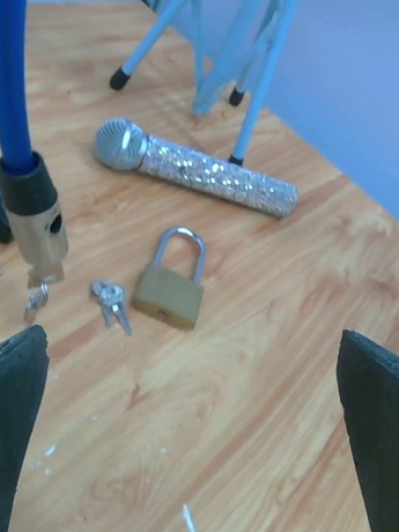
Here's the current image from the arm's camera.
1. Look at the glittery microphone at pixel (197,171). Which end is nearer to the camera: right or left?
left
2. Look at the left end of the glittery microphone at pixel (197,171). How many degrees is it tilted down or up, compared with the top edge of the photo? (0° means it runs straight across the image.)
19 deg up
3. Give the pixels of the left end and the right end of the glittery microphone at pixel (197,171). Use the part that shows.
(95,135) and (295,206)
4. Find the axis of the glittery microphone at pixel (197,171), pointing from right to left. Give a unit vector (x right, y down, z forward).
[-0.89, -0.24, -0.39]
